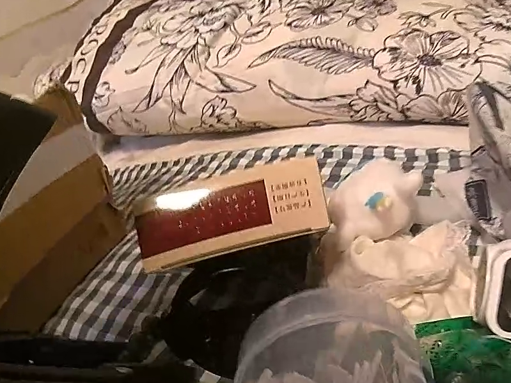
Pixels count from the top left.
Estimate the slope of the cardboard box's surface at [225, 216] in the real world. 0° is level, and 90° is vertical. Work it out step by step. Normal (right, down, forward): [-0.08, -0.23, -0.97]
Up: [-0.27, -0.88, -0.39]
Result: 53 degrees
